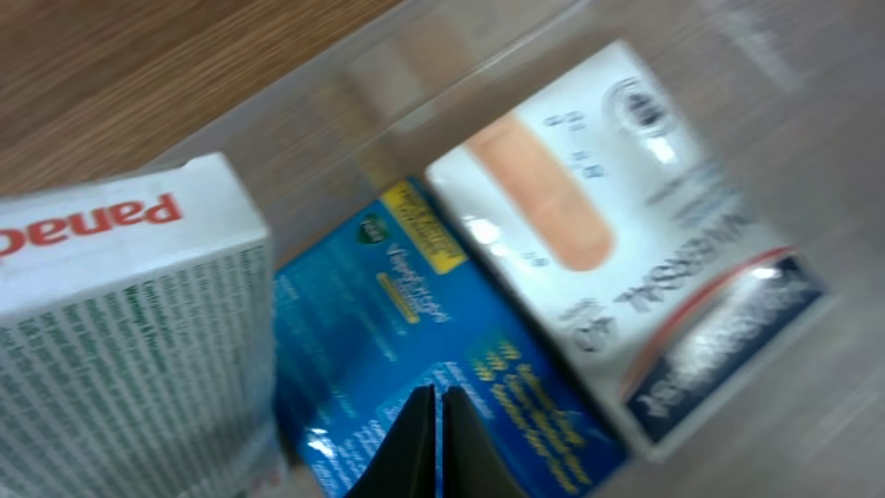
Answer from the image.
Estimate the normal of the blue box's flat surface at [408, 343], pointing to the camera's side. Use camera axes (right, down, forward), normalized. (-0.06, -0.20, -0.98)
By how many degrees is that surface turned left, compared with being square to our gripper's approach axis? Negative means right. 4
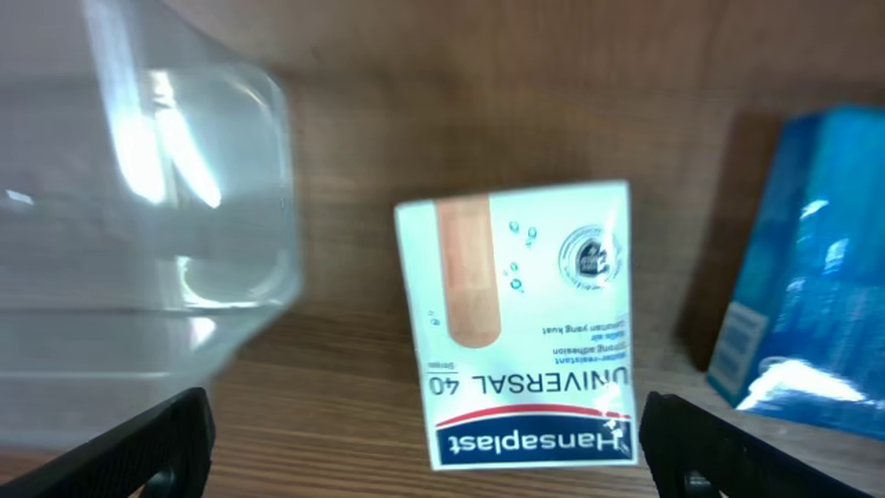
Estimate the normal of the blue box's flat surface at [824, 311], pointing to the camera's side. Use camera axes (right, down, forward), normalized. (-0.16, 0.17, -0.97)
